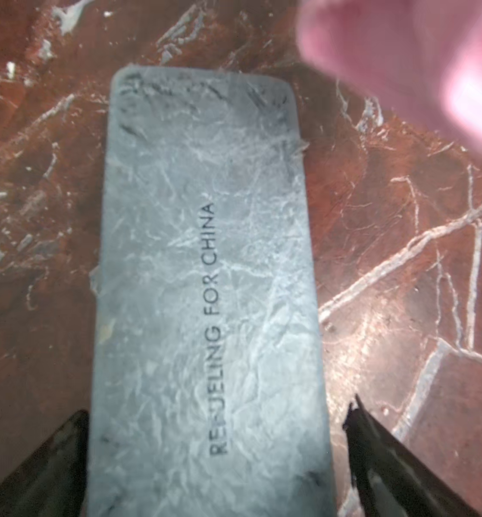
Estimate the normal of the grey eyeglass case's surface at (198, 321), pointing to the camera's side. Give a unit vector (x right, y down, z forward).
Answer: x=0.18, y=-0.23, z=-0.95
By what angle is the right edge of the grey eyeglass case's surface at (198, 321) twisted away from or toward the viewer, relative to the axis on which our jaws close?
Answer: away by 7°
